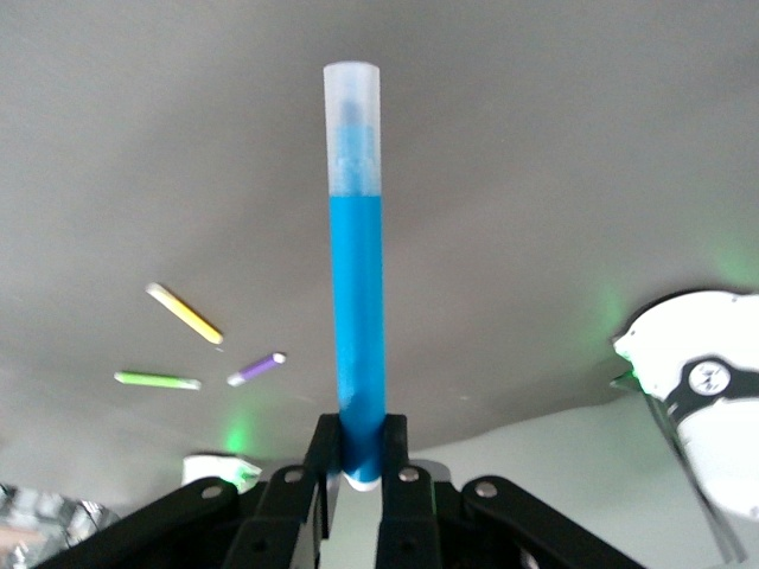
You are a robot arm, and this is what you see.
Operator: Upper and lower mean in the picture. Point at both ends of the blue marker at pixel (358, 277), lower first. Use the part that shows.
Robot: (369, 489) and (347, 62)
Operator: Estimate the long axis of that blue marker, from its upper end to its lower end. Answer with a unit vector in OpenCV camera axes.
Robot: [0.04, 0.97, 0.24]
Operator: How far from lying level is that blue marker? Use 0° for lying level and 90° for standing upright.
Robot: 36°
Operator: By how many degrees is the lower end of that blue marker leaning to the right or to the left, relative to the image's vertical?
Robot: 3° right
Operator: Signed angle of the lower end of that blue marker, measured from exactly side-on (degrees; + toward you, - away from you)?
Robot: -16
